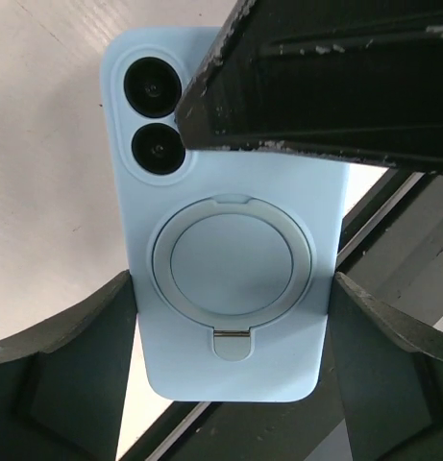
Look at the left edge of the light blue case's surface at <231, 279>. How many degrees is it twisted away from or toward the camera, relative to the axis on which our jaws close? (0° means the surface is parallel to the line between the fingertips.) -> 0 degrees
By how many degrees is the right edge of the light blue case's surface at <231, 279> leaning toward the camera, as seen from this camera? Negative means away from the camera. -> 1
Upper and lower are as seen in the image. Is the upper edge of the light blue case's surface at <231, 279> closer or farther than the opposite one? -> closer
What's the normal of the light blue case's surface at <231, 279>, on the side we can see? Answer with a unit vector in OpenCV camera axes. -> (-0.04, 0.44, -0.90)
